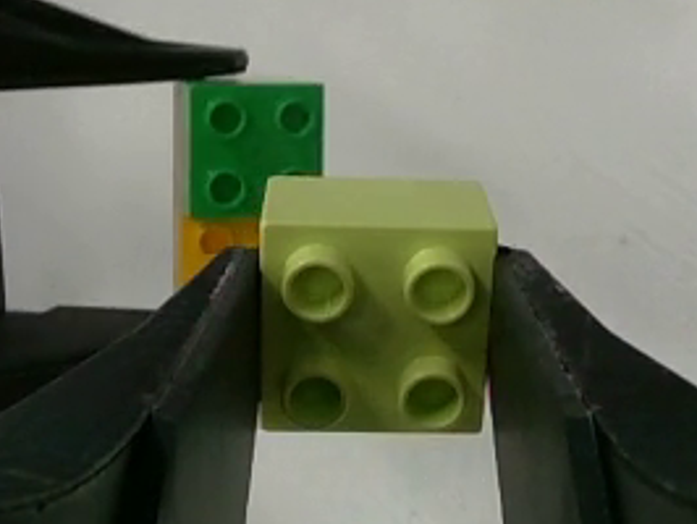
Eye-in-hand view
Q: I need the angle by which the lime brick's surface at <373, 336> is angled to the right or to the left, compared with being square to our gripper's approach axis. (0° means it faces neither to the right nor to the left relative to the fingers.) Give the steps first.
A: Normal (right, down, forward): x=-0.03, y=0.36, z=-0.93
Fingers: x=0.02, y=-0.83, z=0.55
Result: right by 1 degree
